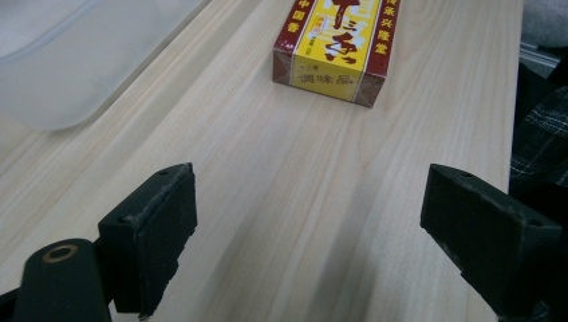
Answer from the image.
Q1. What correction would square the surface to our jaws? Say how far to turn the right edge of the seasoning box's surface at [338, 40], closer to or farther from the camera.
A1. turn it closer to the camera by 2°

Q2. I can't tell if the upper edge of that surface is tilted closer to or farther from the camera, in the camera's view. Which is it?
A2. farther

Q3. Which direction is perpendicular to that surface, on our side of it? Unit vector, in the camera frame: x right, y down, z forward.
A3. x=0.03, y=-0.46, z=-0.89

